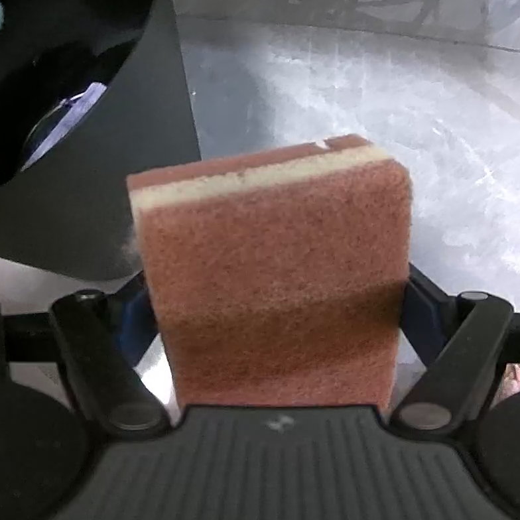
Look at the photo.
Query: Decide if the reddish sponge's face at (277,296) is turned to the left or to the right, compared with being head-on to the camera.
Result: right
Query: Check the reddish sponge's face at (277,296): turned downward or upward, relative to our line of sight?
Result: down
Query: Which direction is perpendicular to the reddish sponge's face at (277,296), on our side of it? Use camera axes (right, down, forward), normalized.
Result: x=0.21, y=0.45, z=-0.87
